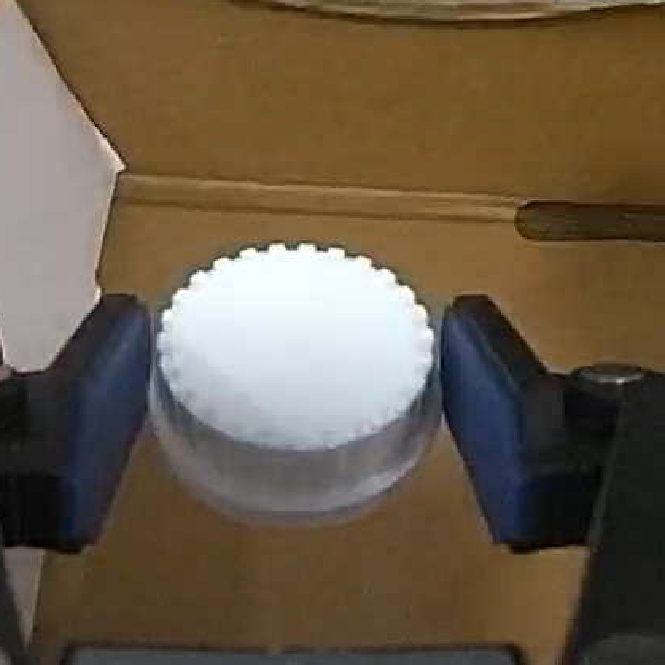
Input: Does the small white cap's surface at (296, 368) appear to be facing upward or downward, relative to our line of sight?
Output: Up.
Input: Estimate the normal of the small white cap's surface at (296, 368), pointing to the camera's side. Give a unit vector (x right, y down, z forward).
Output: (0.01, -0.62, -0.79)
